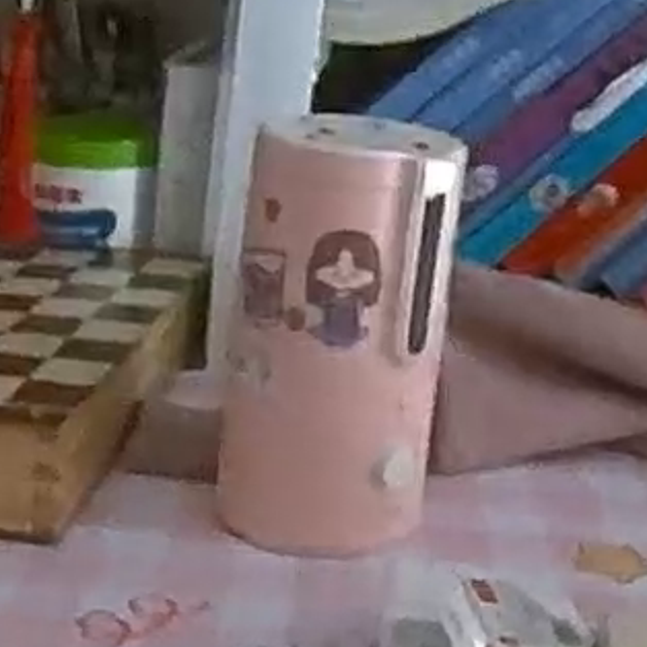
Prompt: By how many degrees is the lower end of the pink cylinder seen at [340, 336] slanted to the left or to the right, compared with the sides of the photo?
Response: 6° left

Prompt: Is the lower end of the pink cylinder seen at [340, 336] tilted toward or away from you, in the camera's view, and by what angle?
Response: 18° away

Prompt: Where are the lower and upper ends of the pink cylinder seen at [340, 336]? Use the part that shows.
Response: [320, 555] and [366, 118]

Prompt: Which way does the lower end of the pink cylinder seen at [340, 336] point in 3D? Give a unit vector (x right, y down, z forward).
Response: x=-0.09, y=0.95, z=0.29

